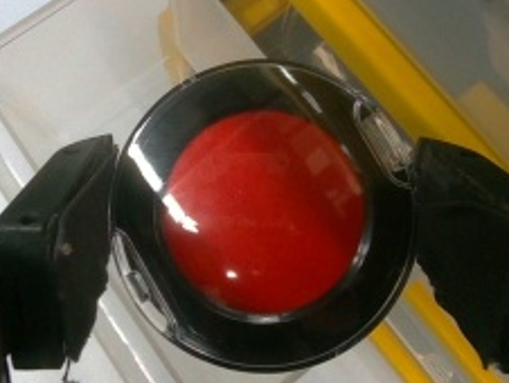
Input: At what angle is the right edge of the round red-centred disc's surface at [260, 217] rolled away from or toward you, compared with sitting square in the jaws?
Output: 0 degrees
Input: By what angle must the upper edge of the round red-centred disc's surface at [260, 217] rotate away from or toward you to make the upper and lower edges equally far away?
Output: Turn it 4 degrees away from me
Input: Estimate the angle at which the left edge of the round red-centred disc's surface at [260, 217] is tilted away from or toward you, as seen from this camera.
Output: 5 degrees toward
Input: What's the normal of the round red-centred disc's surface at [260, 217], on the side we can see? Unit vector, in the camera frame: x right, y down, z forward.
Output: x=0.08, y=0.01, z=-1.00
